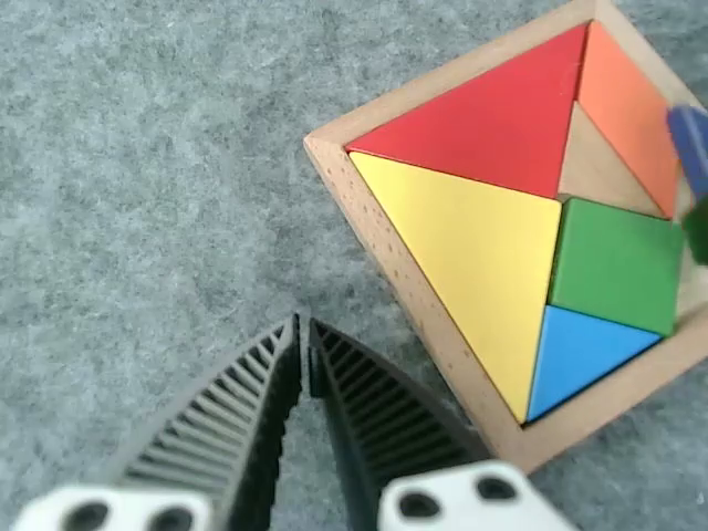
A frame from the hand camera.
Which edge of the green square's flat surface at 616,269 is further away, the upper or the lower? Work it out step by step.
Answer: Normal (right, down, forward): x=0.00, y=-0.23, z=-0.97
Result: the upper edge
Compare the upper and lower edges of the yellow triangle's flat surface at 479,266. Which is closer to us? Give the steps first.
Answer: Normal (right, down, forward): x=0.00, y=-0.27, z=-0.96
Result: the lower edge
